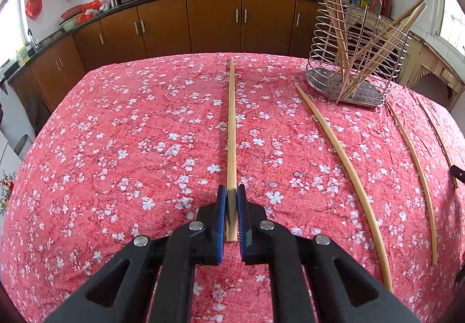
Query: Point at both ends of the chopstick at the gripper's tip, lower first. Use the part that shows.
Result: (231,241) and (232,57)
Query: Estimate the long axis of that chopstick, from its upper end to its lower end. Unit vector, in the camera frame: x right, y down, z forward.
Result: x=0.00, y=0.84, z=-0.55
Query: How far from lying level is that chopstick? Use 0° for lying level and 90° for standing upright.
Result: 1 degree
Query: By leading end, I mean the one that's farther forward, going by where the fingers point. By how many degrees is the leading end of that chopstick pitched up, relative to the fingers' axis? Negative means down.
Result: 37
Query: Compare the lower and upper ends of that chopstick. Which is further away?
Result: upper
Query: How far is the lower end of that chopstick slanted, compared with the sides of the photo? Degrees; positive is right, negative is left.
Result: 0
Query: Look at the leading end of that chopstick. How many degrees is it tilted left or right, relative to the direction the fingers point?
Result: 0 degrees
